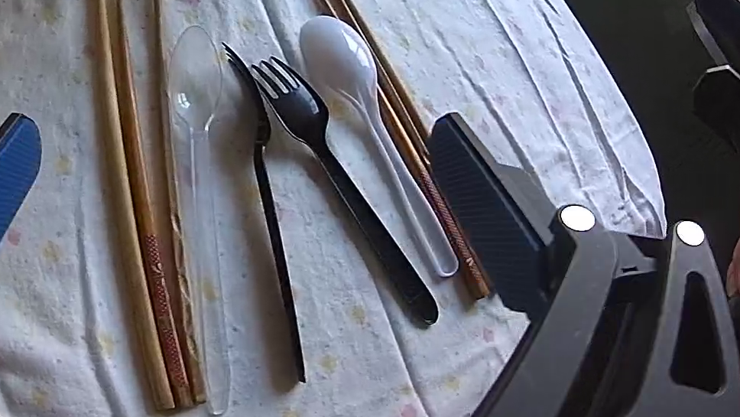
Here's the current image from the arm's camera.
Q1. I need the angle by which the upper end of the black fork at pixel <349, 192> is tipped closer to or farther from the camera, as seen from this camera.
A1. 5° closer to the camera

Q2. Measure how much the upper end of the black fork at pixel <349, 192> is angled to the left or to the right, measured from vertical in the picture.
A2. 32° to the left

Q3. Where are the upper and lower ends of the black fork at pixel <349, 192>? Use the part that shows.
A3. <265, 57> and <432, 323>

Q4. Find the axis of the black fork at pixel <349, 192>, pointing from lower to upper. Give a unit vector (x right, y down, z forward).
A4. [-0.53, -0.84, -0.12]

